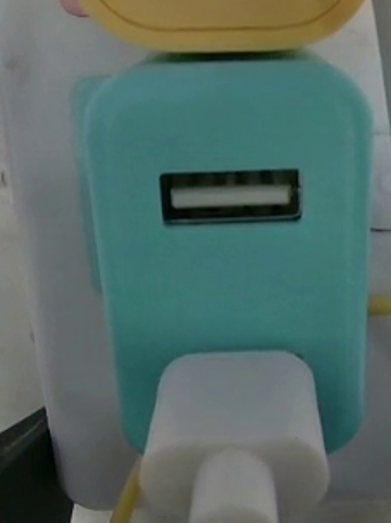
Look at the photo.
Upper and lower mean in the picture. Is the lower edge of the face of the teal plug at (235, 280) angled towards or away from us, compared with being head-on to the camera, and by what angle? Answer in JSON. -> {"direction": "away", "degrees": 16}
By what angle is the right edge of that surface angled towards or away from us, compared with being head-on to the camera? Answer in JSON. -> {"direction": "none", "degrees": 0}
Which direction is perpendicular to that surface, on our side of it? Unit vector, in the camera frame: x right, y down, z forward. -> [-0.06, 0.25, -0.97]
